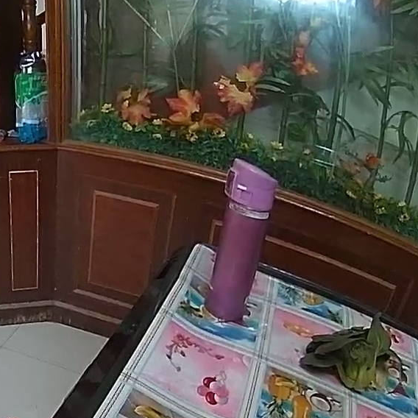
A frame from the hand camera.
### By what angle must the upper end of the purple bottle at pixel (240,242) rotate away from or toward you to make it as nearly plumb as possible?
turn it 2 degrees away from me

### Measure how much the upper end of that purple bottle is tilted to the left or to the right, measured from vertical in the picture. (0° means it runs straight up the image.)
11 degrees to the right

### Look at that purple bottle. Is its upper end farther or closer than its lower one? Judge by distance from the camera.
closer

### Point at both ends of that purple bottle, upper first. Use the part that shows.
(254,163) and (222,320)

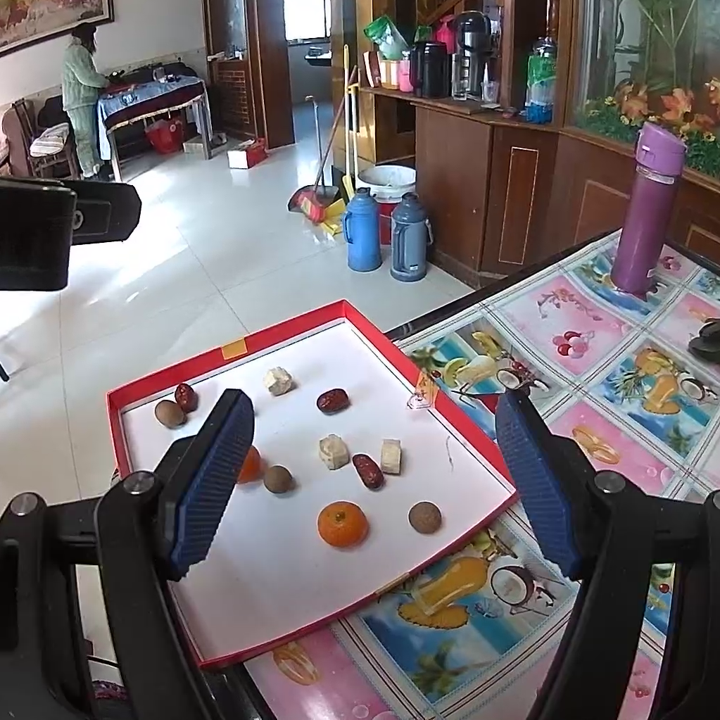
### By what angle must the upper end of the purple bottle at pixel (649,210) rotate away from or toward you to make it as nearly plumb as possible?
turn it 2 degrees away from me

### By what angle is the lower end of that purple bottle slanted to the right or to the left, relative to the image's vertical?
14 degrees to the left

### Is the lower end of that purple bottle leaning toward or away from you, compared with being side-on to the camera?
away from me

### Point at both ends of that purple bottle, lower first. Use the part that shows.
(626,292) and (666,126)

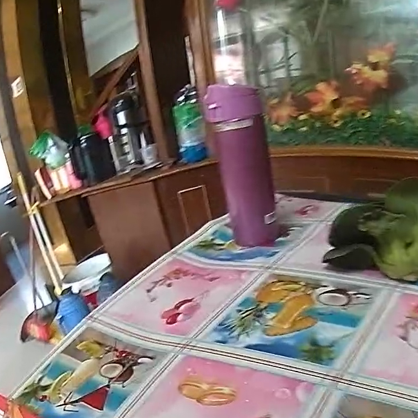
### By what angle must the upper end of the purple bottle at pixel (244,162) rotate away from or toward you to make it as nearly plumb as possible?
turn it 1 degree away from me

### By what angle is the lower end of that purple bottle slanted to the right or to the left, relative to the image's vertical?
7 degrees to the right

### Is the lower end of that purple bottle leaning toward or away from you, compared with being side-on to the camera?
away from me

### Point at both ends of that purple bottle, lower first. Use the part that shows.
(255,246) and (235,80)

